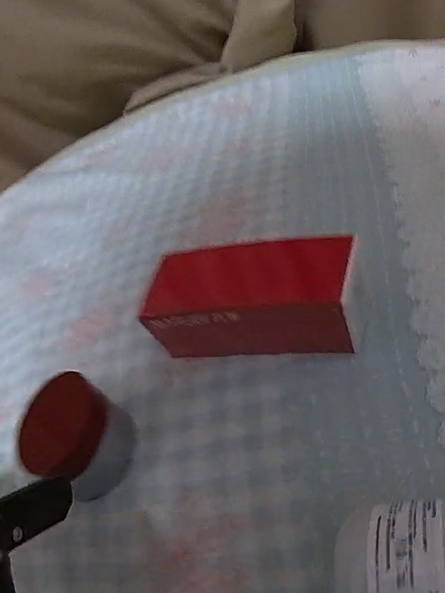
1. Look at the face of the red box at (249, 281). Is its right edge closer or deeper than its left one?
Closer.
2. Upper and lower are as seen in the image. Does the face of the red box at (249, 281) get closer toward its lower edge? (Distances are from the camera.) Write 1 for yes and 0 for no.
1
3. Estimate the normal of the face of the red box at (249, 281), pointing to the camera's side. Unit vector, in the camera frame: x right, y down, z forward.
(-0.39, -0.60, -0.70)
